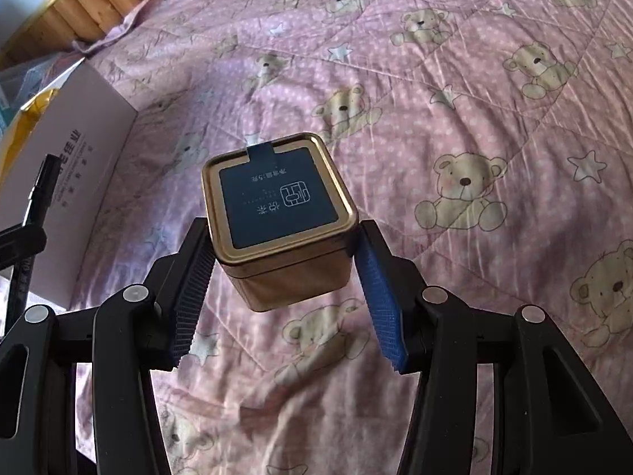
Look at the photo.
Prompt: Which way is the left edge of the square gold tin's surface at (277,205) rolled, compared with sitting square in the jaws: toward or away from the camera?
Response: Away from the camera.

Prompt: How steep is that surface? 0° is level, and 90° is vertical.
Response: 18 degrees.

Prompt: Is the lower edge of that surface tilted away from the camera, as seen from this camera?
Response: No.

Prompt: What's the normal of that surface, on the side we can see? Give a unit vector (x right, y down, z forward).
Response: (-0.07, -0.44, -0.89)

